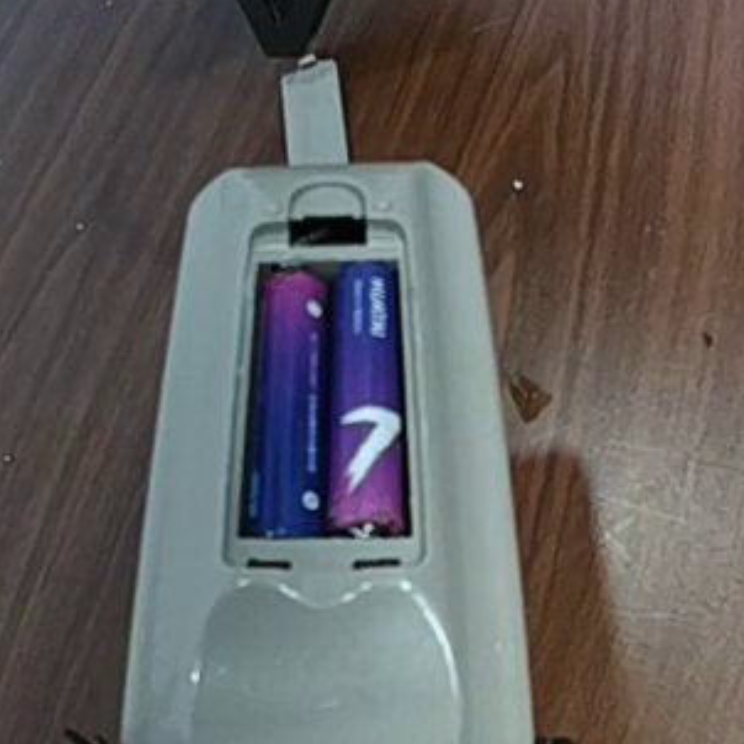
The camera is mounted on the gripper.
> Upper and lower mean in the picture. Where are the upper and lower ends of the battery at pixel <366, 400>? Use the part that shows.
<367, 264> and <365, 535>
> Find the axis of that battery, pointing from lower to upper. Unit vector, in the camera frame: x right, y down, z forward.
(0.00, -0.81, 0.59)
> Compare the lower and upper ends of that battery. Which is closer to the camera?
Lower.
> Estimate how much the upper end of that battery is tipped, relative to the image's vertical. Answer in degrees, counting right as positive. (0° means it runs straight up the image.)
0
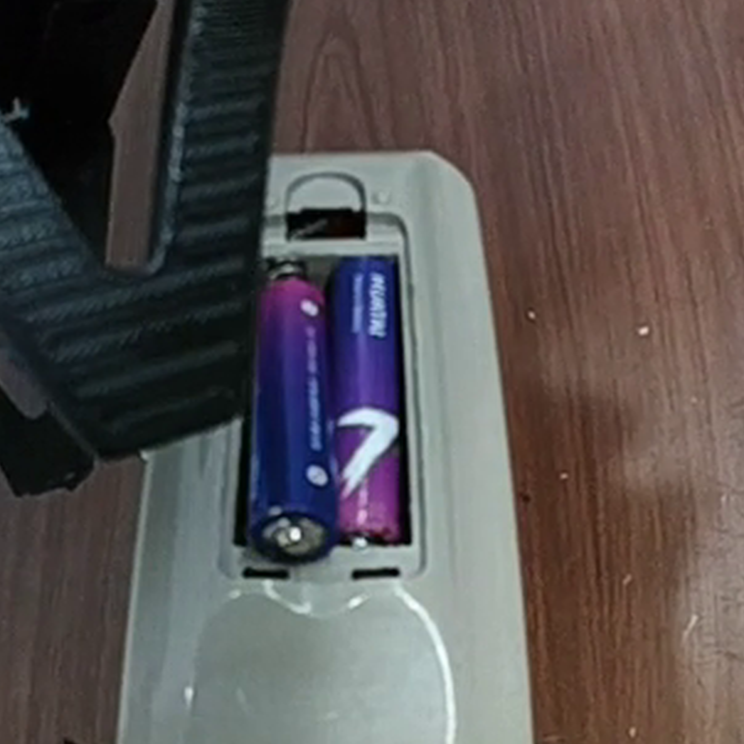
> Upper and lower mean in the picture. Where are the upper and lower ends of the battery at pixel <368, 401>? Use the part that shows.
<358, 259> and <377, 544>
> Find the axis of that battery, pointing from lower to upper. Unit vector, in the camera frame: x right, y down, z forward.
(-0.06, -0.86, 0.51)
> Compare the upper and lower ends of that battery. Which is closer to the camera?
Lower.
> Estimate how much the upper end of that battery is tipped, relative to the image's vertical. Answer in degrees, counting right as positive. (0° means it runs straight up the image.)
-4
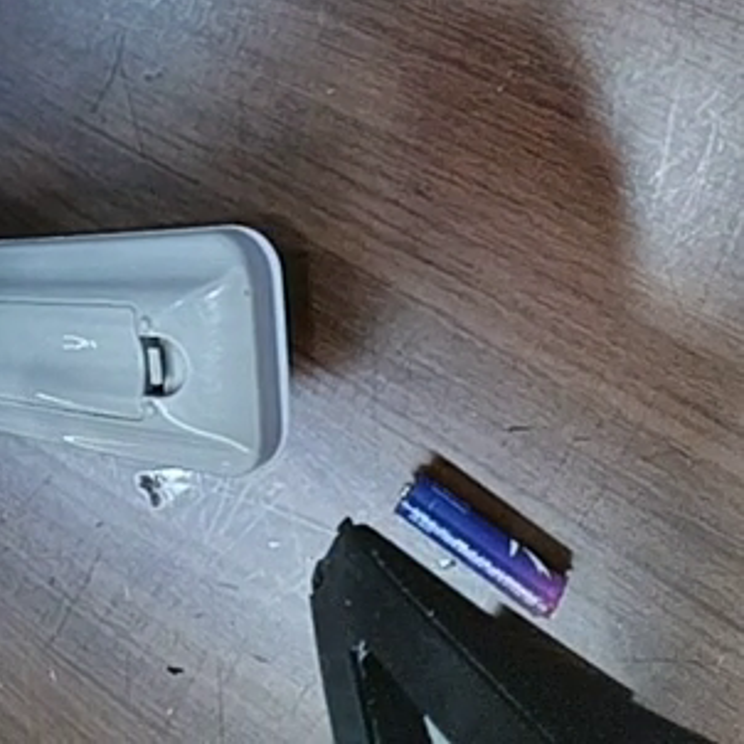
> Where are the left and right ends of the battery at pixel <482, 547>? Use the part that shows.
<405, 489> and <559, 604>
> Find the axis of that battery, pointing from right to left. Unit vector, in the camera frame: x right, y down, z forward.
(-0.82, -0.57, 0.10)
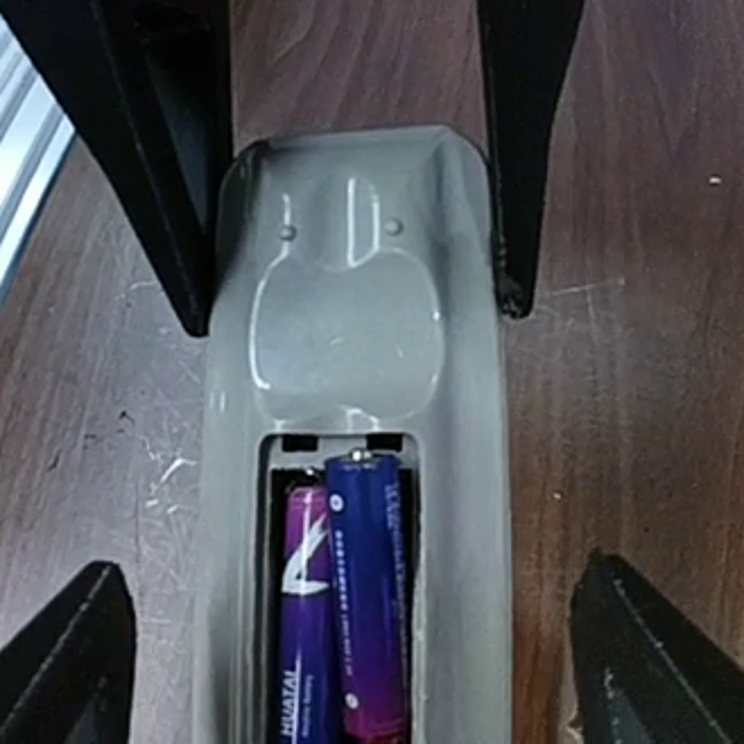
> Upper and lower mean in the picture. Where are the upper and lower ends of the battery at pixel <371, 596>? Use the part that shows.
<364, 452> and <378, 741>
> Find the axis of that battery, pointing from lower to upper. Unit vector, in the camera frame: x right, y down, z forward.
(-0.05, -0.99, 0.13)
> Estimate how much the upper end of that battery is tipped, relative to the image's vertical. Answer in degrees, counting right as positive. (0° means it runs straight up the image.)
-3
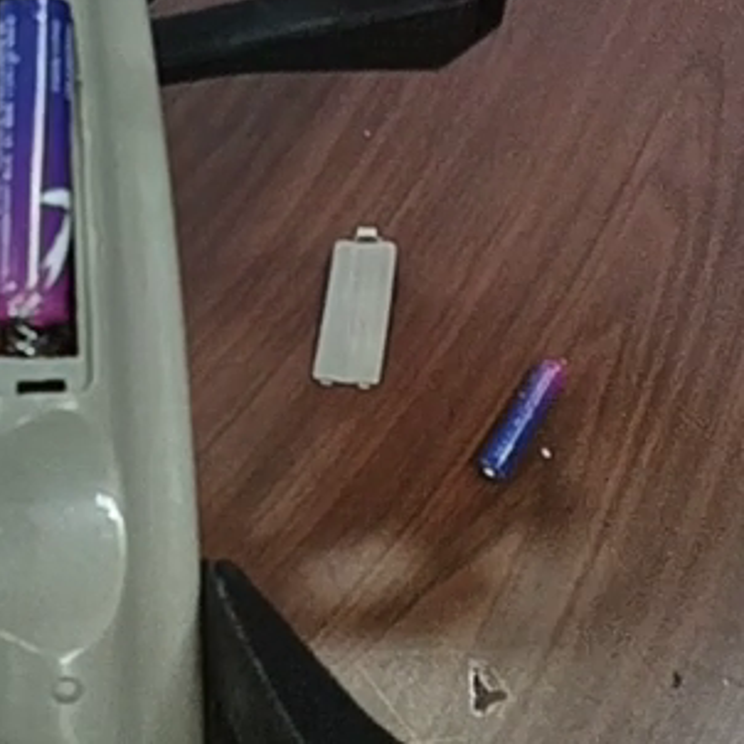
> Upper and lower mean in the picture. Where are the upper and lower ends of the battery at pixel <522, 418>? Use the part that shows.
<558, 358> and <484, 477>
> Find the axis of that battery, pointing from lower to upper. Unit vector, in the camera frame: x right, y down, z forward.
(0.57, -0.73, 0.39)
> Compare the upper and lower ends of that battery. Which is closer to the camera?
Lower.
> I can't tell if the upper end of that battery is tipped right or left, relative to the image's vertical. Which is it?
Right.
